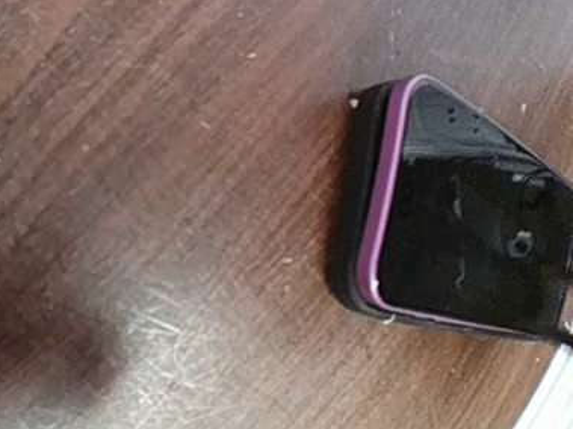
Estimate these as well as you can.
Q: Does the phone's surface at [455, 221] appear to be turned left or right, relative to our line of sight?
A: Right.
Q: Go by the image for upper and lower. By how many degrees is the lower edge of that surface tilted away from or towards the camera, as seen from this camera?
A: Away by 5 degrees.
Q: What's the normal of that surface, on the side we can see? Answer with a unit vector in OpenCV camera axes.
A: [0.58, 0.03, -0.82]
